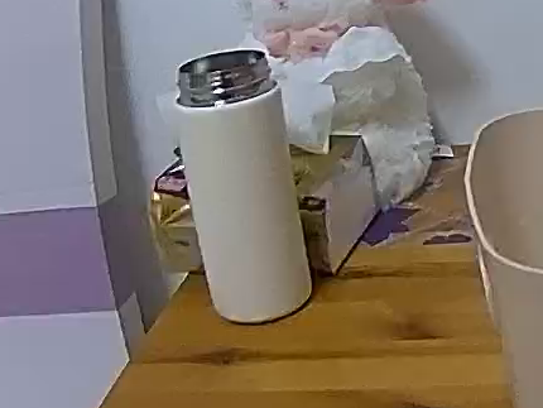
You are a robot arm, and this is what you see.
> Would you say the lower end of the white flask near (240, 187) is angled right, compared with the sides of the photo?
Yes.
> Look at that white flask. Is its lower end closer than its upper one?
No.
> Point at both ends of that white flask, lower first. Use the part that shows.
(266, 320) and (221, 52)
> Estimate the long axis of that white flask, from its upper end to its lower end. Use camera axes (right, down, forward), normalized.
x=0.16, y=0.92, z=0.35
